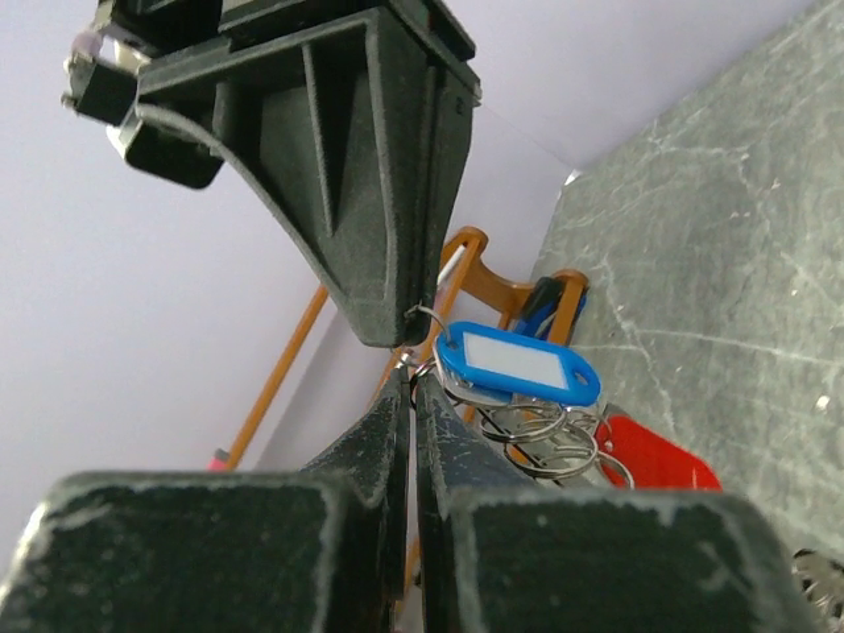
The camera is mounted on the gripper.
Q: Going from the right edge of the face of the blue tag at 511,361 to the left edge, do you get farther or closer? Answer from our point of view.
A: closer
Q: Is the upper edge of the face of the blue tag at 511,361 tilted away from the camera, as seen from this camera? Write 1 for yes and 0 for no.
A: 1
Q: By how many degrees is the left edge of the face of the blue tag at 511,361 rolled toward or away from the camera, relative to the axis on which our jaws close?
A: toward the camera by 17 degrees
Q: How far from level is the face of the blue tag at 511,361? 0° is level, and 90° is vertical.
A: 75 degrees
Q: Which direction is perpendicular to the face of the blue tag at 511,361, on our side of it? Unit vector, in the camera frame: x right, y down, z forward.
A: [0.27, -0.70, -0.66]
